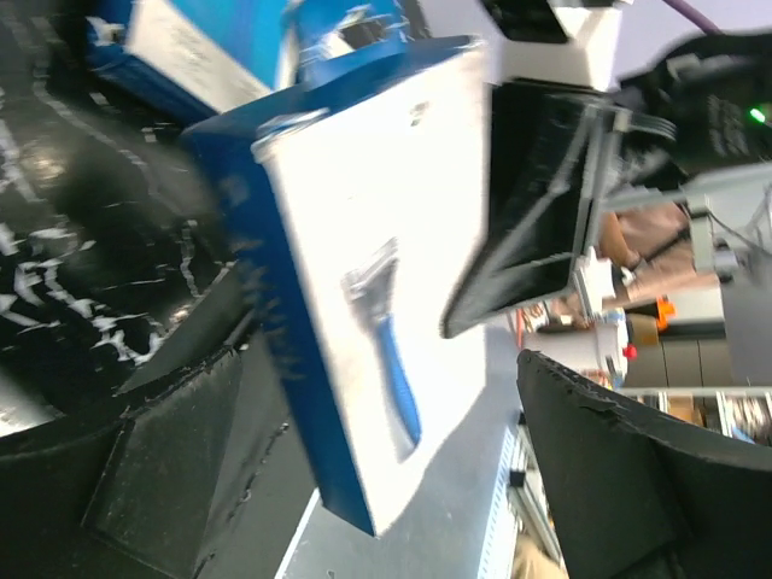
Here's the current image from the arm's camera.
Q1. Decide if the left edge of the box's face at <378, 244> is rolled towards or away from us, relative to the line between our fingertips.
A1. Towards.

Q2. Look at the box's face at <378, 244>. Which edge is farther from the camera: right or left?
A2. Right.

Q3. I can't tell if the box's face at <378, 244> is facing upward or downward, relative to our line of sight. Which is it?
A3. Down.

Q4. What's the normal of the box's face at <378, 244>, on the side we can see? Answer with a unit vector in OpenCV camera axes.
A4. x=0.80, y=0.28, z=-0.53

